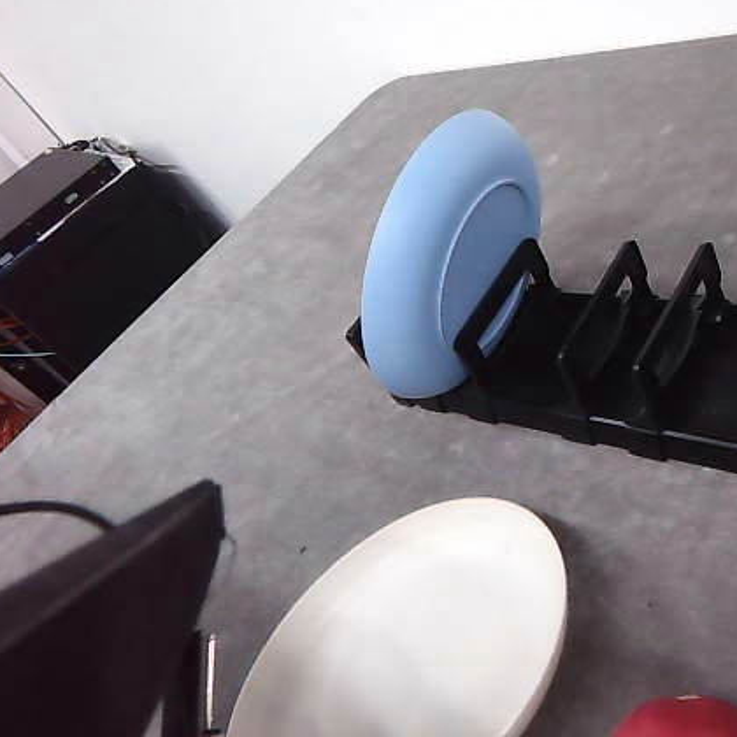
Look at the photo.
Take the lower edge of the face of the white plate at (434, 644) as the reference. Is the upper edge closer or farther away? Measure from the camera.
farther away
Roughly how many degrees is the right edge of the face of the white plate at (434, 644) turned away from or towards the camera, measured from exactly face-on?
32 degrees towards
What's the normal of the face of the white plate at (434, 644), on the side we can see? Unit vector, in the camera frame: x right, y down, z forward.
(-0.53, -0.63, -0.57)
